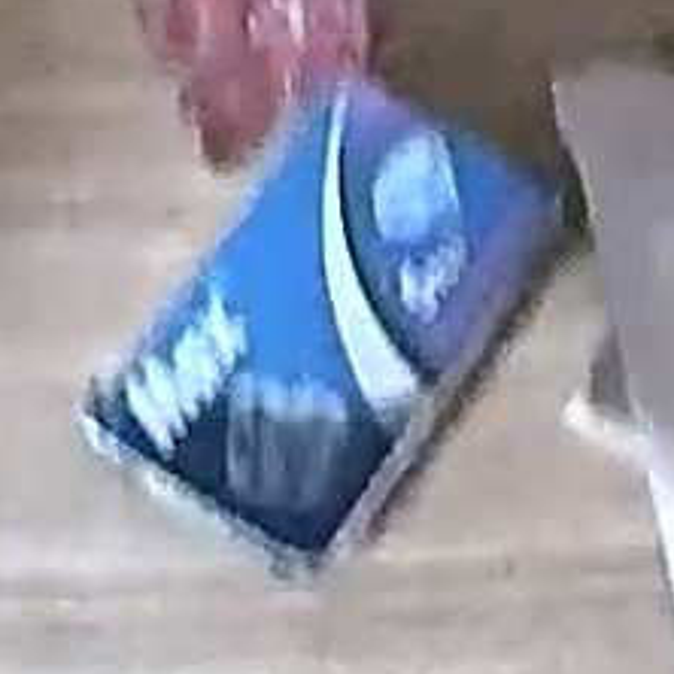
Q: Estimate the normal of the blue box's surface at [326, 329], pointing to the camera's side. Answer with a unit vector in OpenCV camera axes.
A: (0.03, -0.10, -0.99)
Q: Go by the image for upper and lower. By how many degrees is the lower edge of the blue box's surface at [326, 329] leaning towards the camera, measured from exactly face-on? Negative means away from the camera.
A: 6
